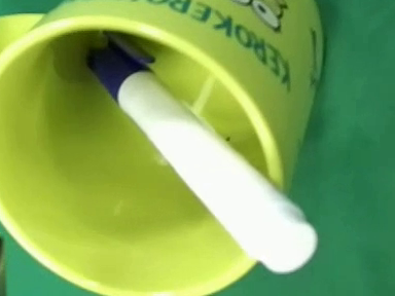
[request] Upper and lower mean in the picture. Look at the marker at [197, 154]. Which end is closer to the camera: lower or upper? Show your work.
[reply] Ends: lower [301, 267]; upper [96, 44]
Axis, upper to lower (right, down, forward): x=0.41, y=0.44, z=-0.80
Result: lower
